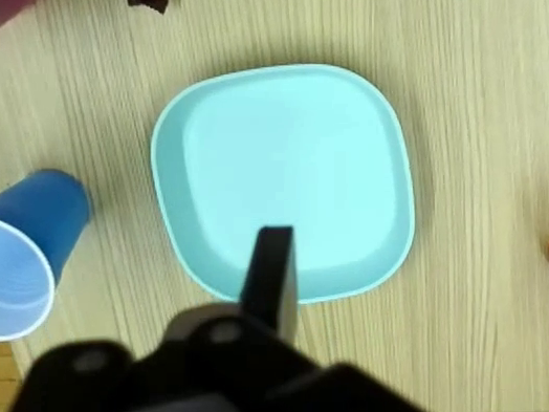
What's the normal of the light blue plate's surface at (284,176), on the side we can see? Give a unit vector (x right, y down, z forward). [-0.15, 0.40, -0.91]
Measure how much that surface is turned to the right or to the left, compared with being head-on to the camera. To the left by 8°
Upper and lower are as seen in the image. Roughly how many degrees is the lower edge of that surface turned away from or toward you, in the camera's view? Away from me by 22°
